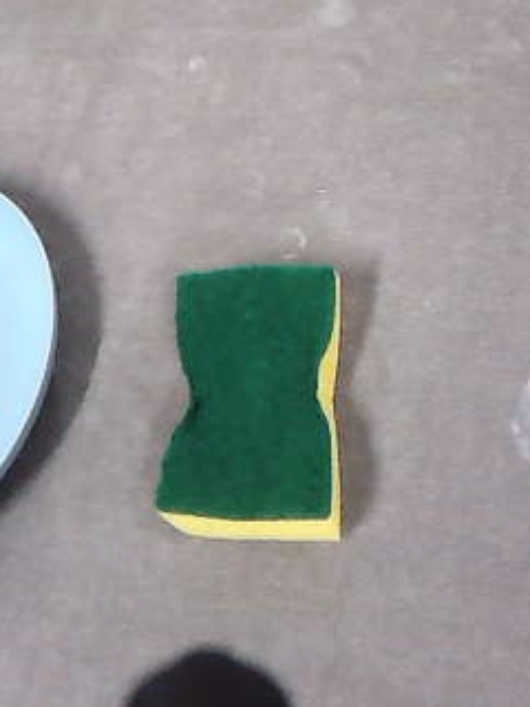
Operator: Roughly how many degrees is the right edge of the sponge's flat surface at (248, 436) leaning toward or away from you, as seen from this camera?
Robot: toward by 16°
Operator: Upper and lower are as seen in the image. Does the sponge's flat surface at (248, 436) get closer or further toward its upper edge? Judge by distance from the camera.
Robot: further
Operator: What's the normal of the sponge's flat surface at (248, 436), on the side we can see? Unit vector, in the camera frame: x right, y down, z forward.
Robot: (-0.24, -0.37, -0.90)
